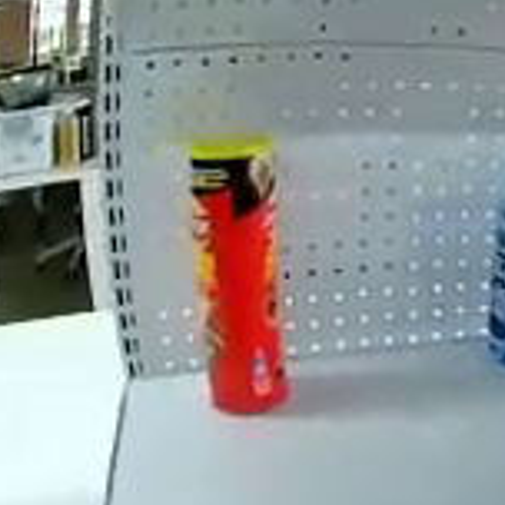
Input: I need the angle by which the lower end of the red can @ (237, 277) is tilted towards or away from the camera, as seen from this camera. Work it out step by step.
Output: Ends: lower (253, 413); upper (232, 140)
Axis, upper to lower (right, down, forward): x=0.08, y=0.95, z=0.29
Result: 19 deg away.
